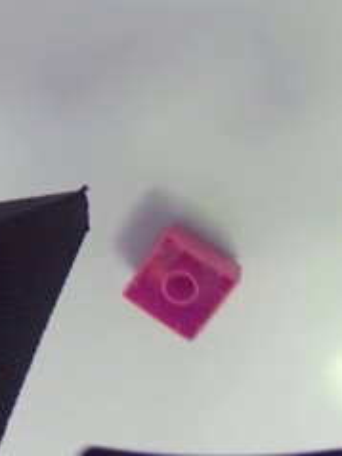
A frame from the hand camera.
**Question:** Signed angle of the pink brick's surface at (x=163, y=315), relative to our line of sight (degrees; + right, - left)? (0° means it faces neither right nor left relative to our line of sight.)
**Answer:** -10

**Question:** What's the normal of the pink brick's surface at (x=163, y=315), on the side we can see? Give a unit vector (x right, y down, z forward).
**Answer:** x=-0.16, y=0.05, z=-0.99

